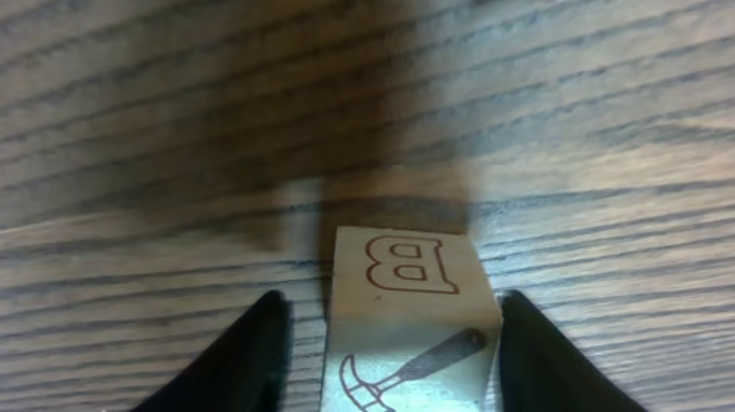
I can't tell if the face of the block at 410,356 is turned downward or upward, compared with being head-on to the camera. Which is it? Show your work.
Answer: Normal (right, down, forward): x=0.03, y=0.40, z=-0.92
Result: downward
